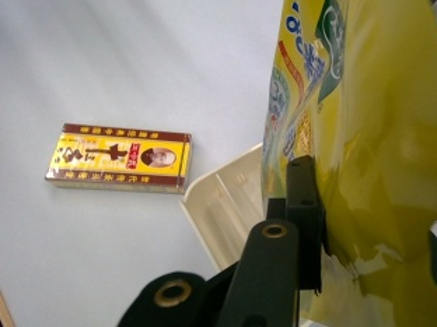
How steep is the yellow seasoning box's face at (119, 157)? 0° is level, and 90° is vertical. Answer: 1 deg
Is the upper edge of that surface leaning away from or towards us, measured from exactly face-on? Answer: away from us
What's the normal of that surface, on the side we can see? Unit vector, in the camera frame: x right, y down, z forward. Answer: x=-0.04, y=-0.39, z=-0.92
